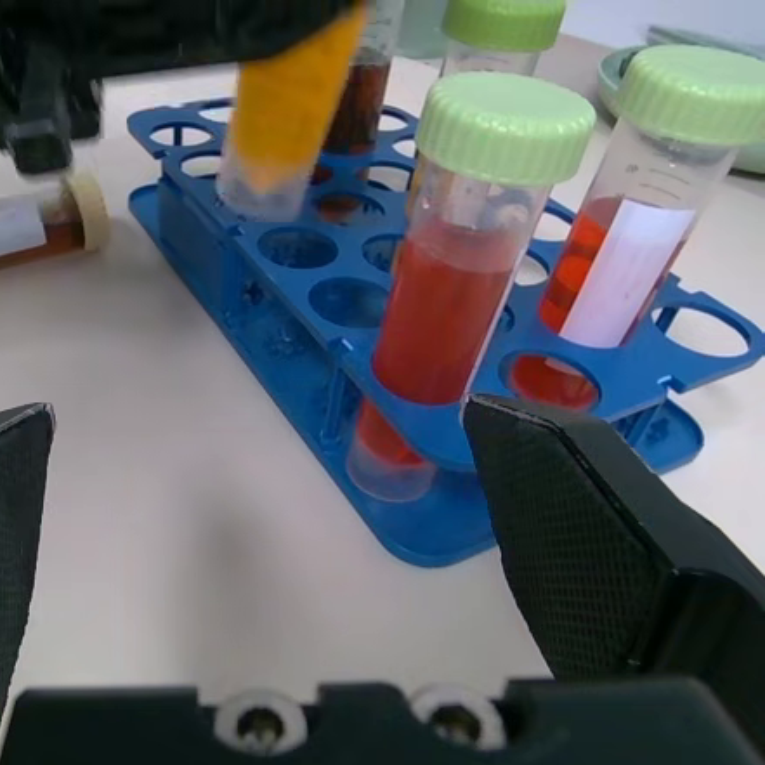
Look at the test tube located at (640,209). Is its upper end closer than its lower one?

yep

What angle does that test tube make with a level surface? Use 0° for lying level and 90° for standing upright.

86 degrees

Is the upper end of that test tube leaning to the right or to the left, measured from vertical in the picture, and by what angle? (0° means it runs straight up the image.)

26 degrees right

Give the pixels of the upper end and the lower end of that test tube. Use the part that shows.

(721,49) and (574,343)

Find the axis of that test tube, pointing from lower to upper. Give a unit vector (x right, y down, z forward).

[0.16, -0.71, -0.68]

